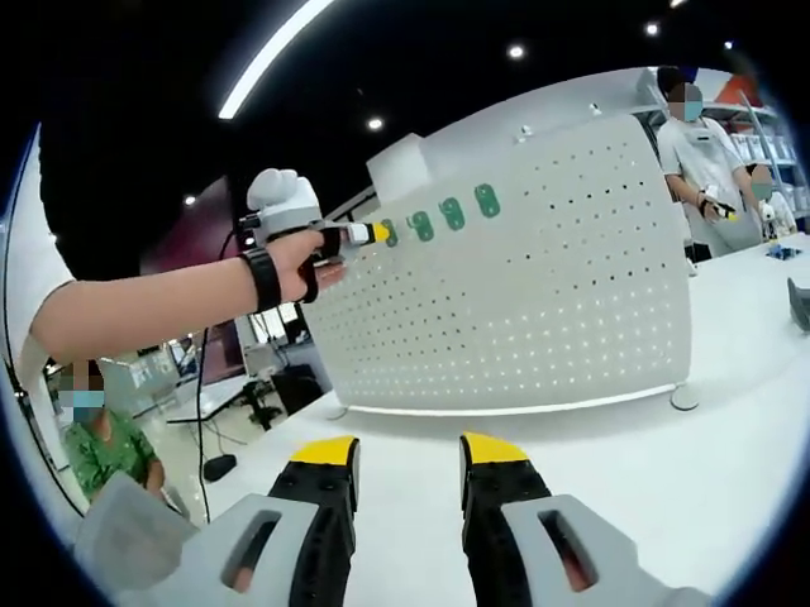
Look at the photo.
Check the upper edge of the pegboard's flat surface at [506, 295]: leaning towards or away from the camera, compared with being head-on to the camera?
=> towards
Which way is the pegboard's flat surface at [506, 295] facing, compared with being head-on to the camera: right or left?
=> left
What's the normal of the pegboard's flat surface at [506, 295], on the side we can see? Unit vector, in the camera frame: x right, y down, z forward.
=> [-0.54, 0.26, -0.80]
